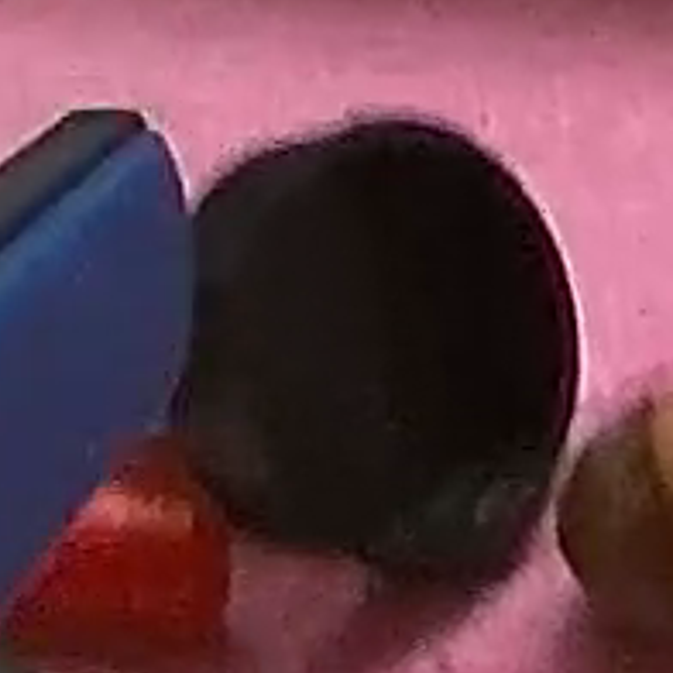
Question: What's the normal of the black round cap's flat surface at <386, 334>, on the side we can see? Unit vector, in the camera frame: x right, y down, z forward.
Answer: [0.35, 0.37, -0.86]

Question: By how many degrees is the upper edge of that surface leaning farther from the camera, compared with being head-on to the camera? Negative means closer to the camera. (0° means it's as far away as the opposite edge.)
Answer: -23

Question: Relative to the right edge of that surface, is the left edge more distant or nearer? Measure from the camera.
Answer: Nearer.

